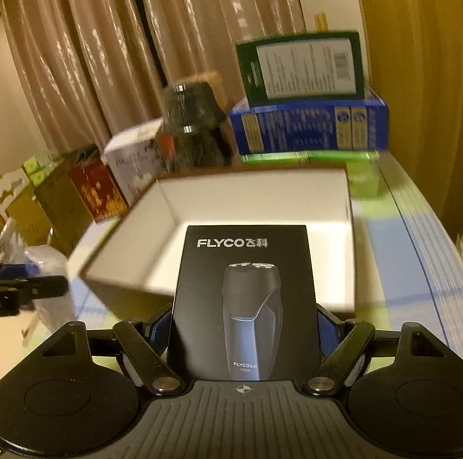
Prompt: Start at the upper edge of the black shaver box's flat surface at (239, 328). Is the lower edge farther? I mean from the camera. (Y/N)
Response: N

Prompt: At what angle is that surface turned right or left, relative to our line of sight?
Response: 5 deg left

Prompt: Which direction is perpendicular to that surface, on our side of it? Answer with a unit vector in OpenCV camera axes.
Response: (-0.10, -0.63, -0.77)

